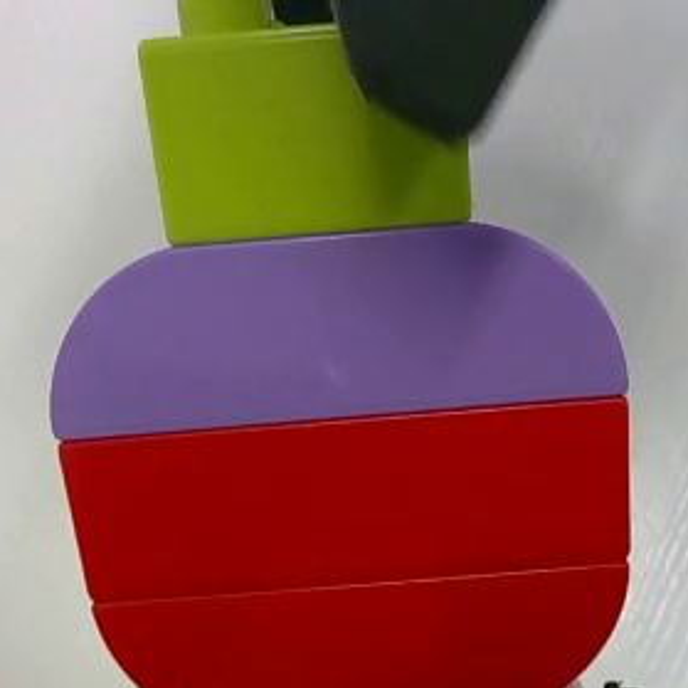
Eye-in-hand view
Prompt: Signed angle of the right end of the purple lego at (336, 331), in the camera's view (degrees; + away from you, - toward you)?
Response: -4

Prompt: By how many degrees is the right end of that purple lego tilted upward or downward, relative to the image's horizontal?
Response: Up by 7°.

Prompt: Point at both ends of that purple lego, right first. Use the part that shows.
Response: (621, 297) and (40, 368)

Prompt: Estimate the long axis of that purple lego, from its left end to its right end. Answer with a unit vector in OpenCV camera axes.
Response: x=0.99, y=-0.13, z=-0.07

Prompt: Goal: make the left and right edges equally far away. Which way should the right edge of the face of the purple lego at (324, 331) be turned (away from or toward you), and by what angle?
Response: Turn it away from me by 5°.

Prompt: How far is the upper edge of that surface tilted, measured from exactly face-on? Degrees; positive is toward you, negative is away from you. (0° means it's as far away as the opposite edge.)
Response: -4

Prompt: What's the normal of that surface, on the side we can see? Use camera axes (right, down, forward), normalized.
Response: x=-0.07, y=-0.05, z=-1.00

